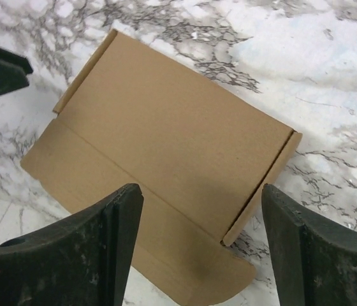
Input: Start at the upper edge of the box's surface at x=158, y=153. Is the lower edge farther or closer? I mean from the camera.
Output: closer
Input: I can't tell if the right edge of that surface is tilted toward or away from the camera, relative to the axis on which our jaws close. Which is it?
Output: toward
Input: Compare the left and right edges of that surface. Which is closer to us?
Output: right
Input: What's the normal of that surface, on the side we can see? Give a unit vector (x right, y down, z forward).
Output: (-0.31, -0.21, -0.93)
